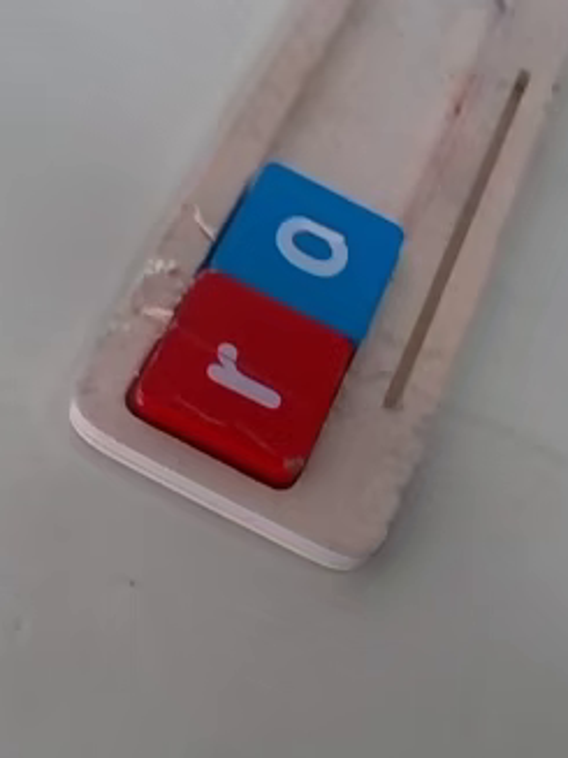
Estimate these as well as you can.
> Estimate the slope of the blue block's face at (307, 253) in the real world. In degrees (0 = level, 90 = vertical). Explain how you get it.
Normal (right, down, forward): x=0.31, y=-0.51, z=-0.80
Up: x=0.31, y=-0.50, z=-0.81
Result: 1°
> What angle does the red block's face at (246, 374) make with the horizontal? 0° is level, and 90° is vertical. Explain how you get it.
Normal (right, down, forward): x=0.29, y=-0.50, z=-0.82
Up: x=0.31, y=-0.50, z=-0.81
Result: 1°
